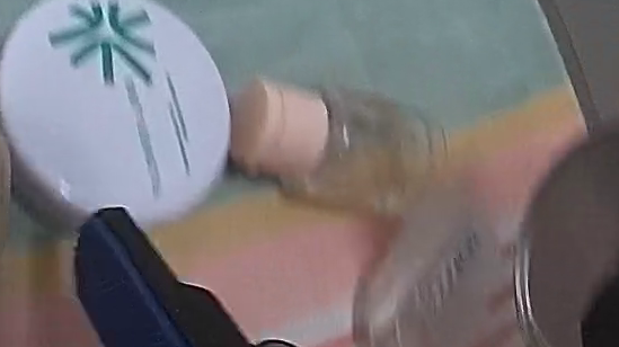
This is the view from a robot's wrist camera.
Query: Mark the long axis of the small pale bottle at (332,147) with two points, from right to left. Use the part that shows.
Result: (436,175) and (226,119)
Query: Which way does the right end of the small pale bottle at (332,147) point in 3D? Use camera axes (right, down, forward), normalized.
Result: [0.74, 0.18, 0.65]
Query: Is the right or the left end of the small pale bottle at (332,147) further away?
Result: right
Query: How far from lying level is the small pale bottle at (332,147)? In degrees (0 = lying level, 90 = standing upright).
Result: 4 degrees
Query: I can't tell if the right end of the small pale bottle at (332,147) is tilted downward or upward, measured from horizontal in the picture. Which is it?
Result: down
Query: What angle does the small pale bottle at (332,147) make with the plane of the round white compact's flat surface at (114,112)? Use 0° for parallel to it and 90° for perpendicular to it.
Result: 4 degrees
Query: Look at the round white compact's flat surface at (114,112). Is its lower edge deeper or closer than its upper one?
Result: closer
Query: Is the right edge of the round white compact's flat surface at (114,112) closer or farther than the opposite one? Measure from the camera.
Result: farther
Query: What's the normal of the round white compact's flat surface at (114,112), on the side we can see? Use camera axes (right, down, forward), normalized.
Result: [0.62, -0.26, -0.74]
